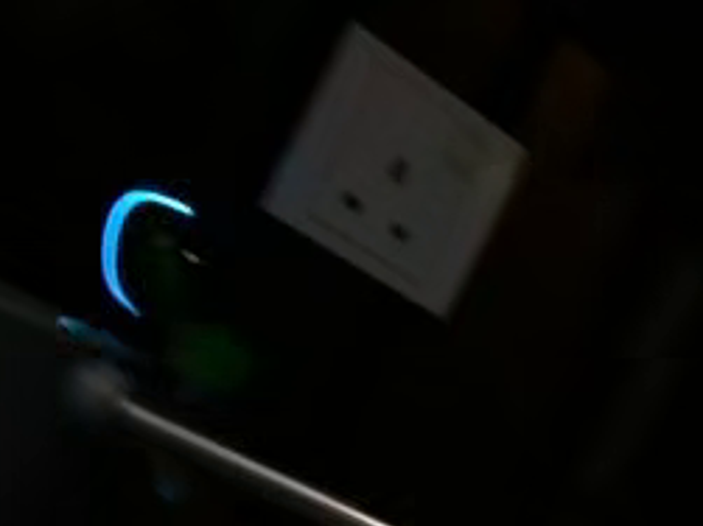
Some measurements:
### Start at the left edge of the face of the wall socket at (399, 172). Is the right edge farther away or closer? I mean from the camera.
Farther away

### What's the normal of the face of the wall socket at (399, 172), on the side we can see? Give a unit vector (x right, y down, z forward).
(0.23, 0.00, -0.97)

